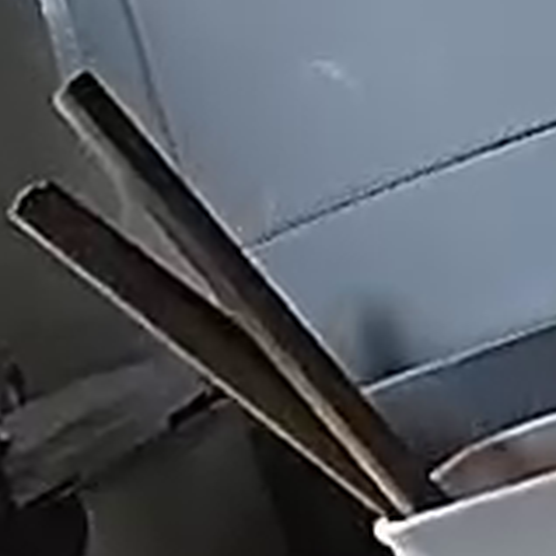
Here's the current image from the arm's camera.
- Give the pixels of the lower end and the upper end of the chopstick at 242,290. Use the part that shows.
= 421,505 and 68,77
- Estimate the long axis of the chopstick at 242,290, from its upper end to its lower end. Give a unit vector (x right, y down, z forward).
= x=0.64, y=0.76, z=-0.10
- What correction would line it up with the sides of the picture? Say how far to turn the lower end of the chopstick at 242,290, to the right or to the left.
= turn it 39 degrees left
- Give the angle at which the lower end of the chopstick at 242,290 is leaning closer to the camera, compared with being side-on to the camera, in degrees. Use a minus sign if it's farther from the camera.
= 6
